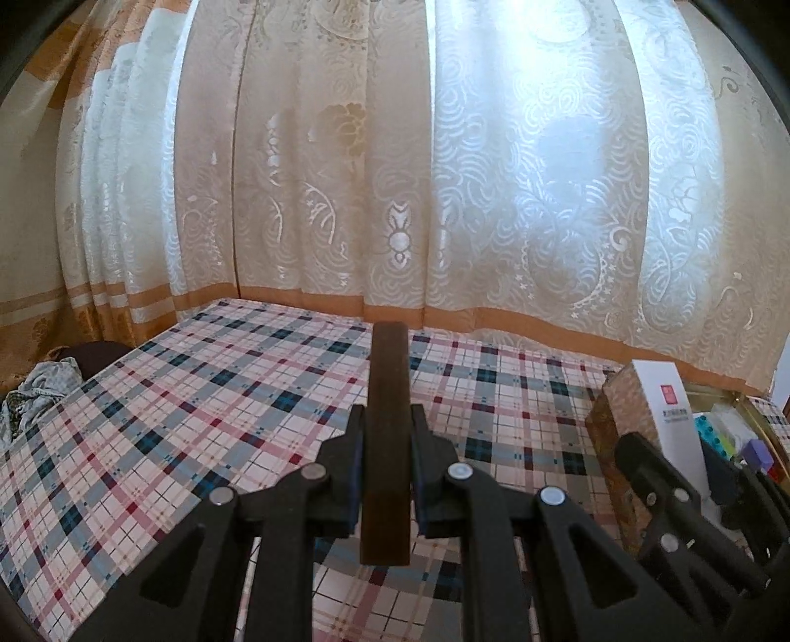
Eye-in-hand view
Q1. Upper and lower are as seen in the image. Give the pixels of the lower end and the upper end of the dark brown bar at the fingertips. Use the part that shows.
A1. <383, 565> and <392, 322>

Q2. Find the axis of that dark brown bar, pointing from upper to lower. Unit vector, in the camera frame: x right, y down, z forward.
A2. (-0.02, 0.76, -0.65)

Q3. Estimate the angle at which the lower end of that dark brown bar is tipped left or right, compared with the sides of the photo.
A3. Left by 2°

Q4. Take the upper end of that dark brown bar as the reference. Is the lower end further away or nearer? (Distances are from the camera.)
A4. Nearer

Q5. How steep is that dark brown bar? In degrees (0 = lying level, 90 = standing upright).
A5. 26°

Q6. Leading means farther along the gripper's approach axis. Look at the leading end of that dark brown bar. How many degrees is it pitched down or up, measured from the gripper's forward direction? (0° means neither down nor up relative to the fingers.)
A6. Up by 38°

